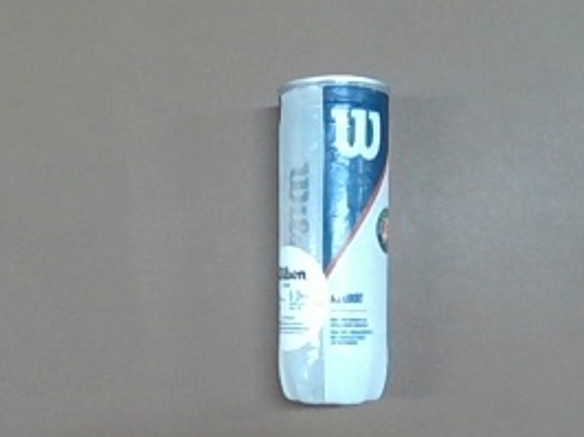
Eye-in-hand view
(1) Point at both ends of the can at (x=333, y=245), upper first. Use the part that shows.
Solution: (x=337, y=75) and (x=330, y=403)
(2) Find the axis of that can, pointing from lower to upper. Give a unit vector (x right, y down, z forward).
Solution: x=0.02, y=-1.00, z=0.04
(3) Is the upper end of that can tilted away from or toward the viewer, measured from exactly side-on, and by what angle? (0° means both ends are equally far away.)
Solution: 1 degree away from the viewer
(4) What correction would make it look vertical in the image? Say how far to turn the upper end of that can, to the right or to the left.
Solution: turn it 1 degree to the left
